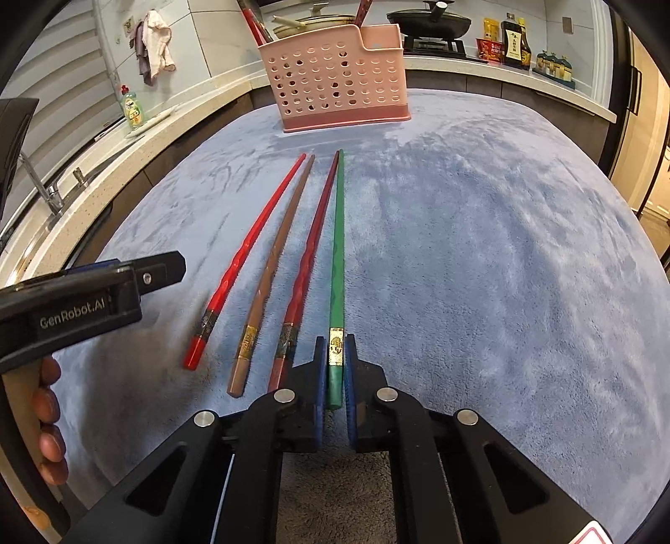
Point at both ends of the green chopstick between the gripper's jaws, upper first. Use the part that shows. (340, 149) and (334, 409)
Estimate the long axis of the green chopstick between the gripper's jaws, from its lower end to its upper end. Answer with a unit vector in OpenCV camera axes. (0.02, -0.76, 0.65)
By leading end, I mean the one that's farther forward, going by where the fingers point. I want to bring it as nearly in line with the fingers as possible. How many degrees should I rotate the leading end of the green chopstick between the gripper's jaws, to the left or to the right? turn it 1° left
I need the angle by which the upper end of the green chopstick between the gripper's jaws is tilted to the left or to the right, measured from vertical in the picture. 1° right
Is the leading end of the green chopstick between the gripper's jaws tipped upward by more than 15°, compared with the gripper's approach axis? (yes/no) yes
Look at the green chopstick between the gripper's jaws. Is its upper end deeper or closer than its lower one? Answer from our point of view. deeper
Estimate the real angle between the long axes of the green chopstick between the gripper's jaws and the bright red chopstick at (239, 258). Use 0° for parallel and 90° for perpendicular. 12°
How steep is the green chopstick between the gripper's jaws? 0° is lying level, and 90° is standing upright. 2°
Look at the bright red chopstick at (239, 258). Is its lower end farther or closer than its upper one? closer
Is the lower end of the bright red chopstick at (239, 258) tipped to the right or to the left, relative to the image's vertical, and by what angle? 28° left
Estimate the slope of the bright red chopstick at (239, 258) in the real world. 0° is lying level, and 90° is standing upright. 0°
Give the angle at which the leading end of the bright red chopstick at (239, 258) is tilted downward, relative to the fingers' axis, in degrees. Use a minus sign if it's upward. -40
